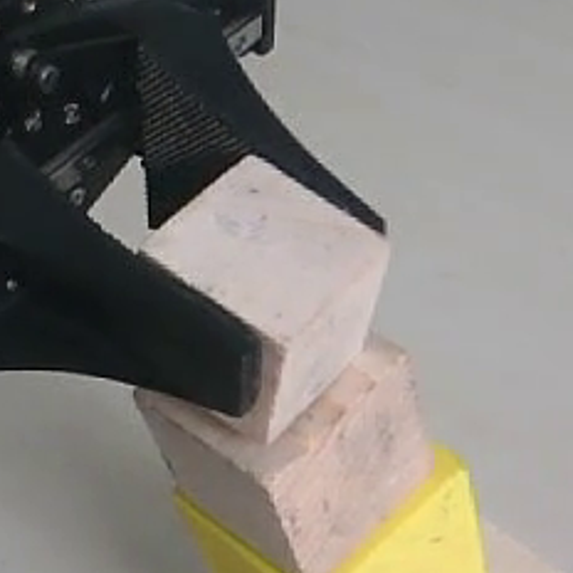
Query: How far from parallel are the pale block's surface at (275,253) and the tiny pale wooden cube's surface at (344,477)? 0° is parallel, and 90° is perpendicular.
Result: 73°.
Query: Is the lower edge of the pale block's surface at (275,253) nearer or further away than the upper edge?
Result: Nearer.
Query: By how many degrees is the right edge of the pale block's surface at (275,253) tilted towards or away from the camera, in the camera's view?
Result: Away from the camera by 1°.
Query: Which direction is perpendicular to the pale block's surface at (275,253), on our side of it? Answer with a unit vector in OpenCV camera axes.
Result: [0.02, -0.59, -0.81]
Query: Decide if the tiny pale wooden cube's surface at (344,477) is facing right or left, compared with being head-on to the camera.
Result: Right.
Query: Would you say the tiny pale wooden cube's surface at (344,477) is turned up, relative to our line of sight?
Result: No.
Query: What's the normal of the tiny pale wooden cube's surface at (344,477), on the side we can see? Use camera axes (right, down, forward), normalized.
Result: [0.67, 0.38, -0.64]
